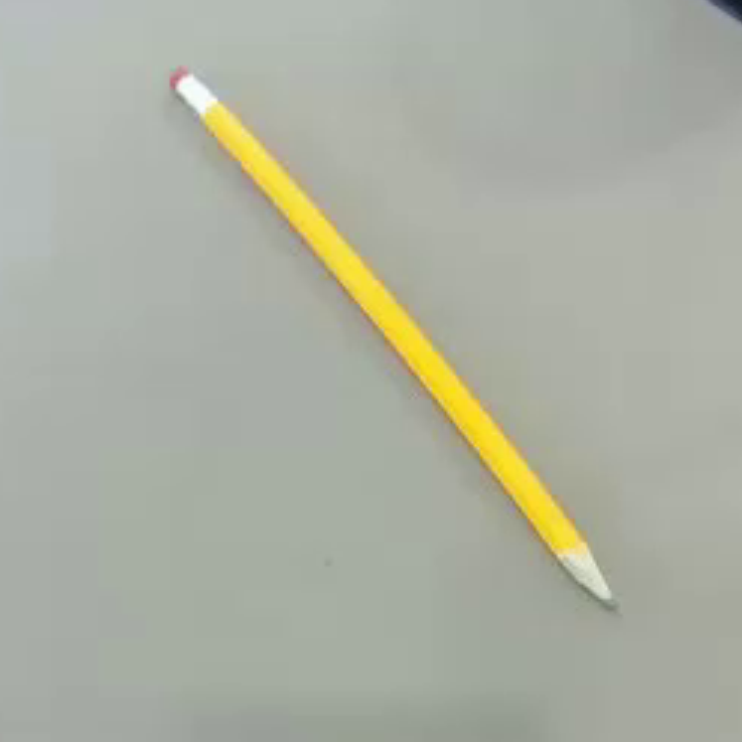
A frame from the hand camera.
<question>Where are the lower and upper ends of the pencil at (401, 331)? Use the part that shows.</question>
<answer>(609, 605) and (174, 73)</answer>
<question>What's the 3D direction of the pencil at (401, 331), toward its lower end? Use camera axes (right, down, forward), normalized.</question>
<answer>(0.58, 0.75, -0.32)</answer>
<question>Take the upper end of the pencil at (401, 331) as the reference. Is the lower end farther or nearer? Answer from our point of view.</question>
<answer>Nearer</answer>
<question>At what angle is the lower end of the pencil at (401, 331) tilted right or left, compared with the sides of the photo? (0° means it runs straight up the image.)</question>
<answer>39 deg right</answer>
